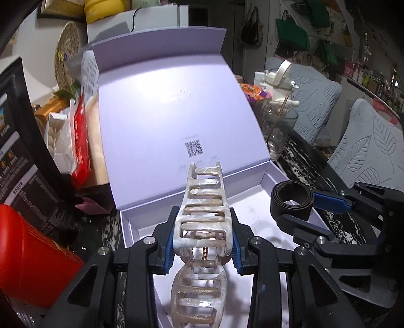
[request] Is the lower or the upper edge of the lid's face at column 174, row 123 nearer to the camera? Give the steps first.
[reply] Normal (right, down, forward): (0.24, -0.19, -0.95)
Result: lower
